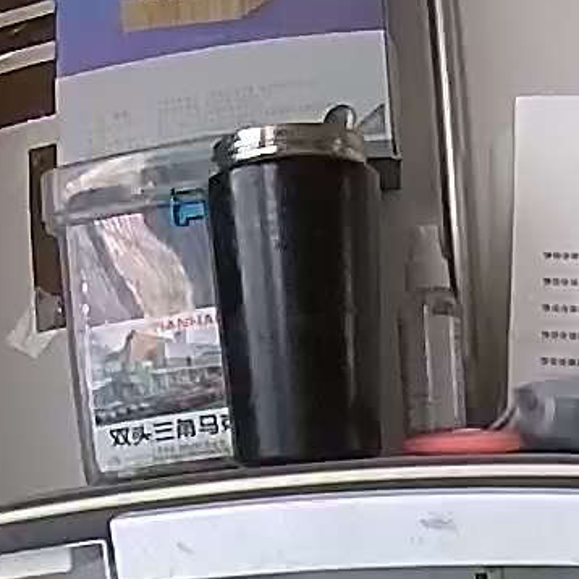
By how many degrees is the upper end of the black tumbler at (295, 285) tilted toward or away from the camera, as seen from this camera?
Away by 8°.
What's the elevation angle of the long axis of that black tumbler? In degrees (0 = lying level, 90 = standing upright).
88°.
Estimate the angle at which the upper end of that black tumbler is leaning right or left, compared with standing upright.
Left by 1°.
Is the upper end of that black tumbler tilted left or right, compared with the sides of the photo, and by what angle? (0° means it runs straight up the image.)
Left by 5°.
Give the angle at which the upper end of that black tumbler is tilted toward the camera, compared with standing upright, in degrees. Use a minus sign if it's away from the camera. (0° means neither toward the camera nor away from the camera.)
1
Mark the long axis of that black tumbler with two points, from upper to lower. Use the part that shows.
(281, 113) and (310, 461)
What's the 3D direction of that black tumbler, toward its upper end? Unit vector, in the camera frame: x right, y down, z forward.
[-0.09, -0.99, 0.14]
